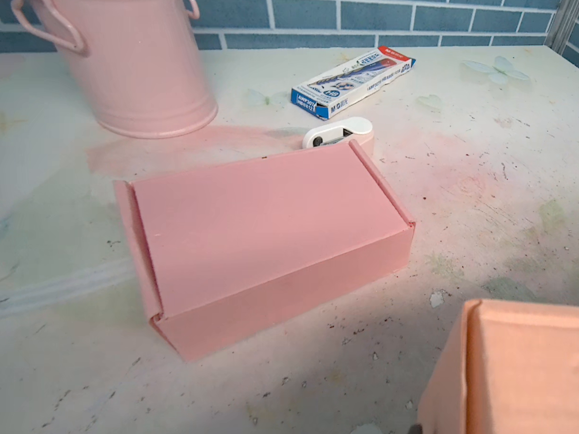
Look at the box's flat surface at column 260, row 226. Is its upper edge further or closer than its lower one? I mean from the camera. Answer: Further
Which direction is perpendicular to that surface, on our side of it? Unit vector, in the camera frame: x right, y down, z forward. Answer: (-0.11, -0.70, -0.71)
